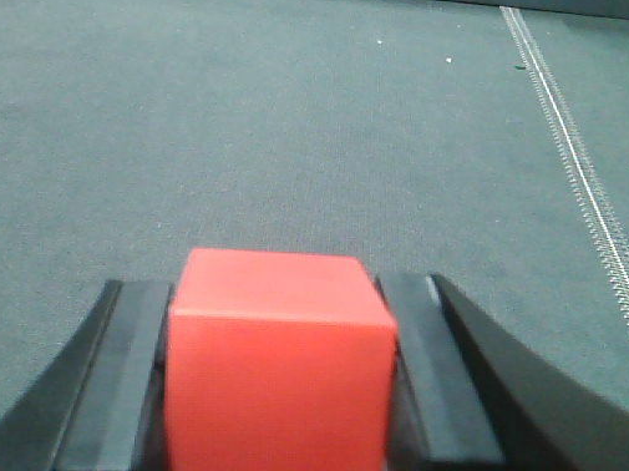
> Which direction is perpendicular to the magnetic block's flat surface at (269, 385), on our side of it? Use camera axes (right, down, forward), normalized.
x=0.08, y=0.27, z=-0.96
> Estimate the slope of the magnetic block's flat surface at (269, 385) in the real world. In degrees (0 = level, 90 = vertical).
62°
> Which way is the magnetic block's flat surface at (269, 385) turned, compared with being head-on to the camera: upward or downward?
down
